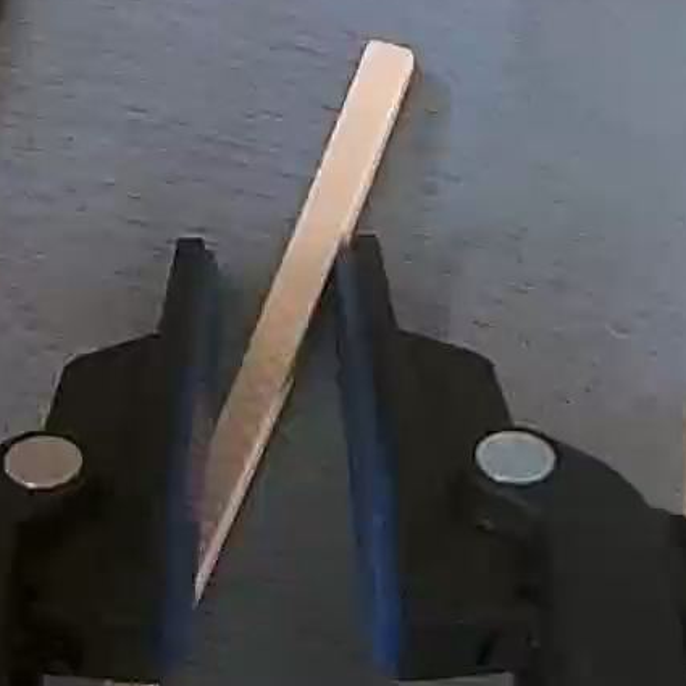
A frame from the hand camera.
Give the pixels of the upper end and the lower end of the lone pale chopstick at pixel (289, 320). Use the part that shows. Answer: (393, 42) and (178, 593)
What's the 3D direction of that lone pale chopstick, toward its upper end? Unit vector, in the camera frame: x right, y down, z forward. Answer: (0.34, -0.93, 0.16)
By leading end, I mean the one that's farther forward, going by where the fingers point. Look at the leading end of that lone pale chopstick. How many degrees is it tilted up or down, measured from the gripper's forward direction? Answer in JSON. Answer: {"direction": "up", "degrees": 48}
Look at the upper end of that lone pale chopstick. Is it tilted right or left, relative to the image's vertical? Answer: Right.
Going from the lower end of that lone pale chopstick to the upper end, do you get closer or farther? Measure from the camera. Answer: Farther.
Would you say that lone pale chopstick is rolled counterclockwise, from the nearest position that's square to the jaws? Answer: No.
